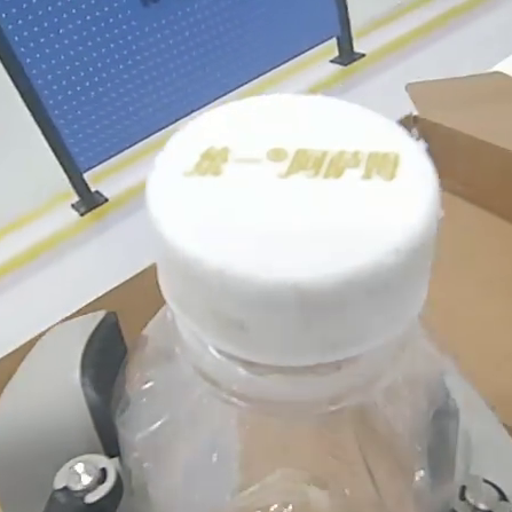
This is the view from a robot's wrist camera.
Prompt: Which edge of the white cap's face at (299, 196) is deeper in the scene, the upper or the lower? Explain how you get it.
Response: Normal (right, down, forward): [-0.06, -0.67, -0.74]
Result: the upper edge

